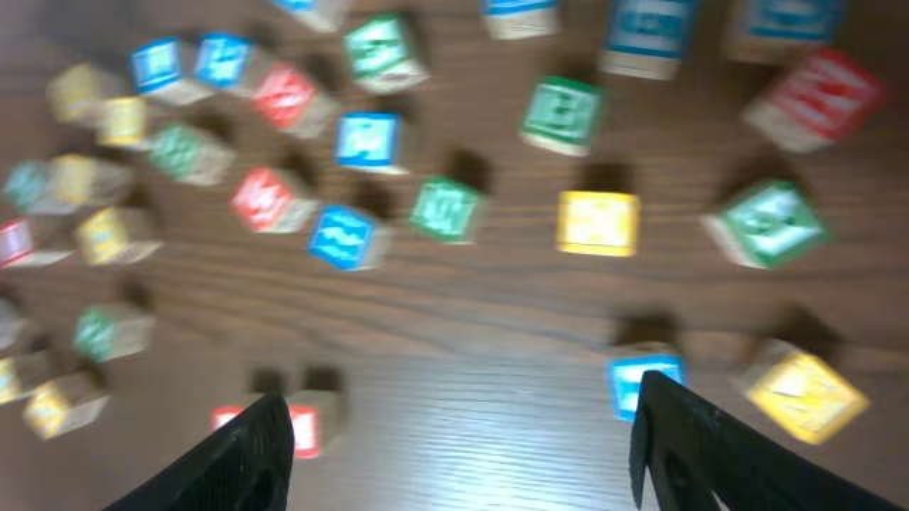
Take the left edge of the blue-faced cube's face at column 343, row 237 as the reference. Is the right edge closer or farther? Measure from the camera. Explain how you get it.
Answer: Normal (right, down, forward): [-0.26, 0.03, -0.96]
Result: Closer
